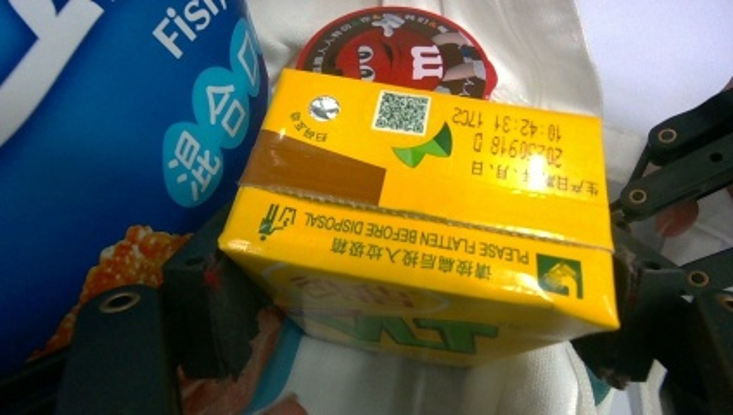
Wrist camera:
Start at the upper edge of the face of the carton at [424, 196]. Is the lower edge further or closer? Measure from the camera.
closer

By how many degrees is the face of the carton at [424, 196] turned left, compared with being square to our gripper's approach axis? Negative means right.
2

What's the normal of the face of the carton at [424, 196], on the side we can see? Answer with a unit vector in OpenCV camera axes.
x=-0.02, y=-0.39, z=-0.92

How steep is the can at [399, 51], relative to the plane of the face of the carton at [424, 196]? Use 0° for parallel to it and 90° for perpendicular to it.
1°

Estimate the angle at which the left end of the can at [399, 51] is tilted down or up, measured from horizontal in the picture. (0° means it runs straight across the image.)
7° up

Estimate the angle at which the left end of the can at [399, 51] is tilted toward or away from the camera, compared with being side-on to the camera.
3° away

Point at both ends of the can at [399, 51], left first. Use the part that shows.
[298, 39] and [502, 63]

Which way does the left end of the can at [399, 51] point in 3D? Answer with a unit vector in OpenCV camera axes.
x=-0.99, y=-0.15, z=0.07

